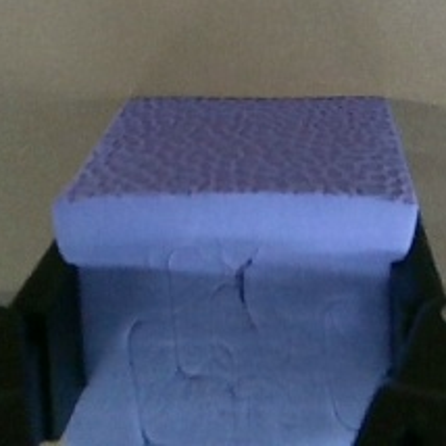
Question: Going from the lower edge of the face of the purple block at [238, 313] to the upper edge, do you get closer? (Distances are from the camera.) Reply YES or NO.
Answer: YES

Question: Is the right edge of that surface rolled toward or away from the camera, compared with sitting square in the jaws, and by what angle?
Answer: 1 deg toward.

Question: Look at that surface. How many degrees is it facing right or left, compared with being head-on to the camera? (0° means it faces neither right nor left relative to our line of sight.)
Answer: 4 deg left.

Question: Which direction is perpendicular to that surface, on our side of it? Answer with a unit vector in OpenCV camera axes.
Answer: [-0.09, 0.40, -0.91]

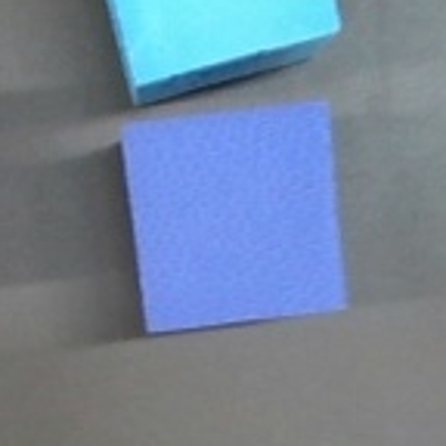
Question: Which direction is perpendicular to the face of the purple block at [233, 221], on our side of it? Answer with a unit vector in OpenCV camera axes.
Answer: [0.06, -0.03, -1.00]

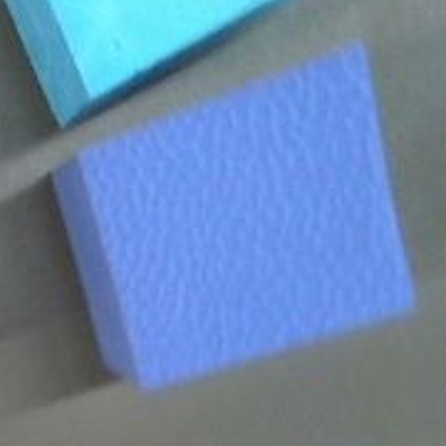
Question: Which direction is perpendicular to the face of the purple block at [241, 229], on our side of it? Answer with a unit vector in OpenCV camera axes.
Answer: [0.23, -0.03, -0.97]

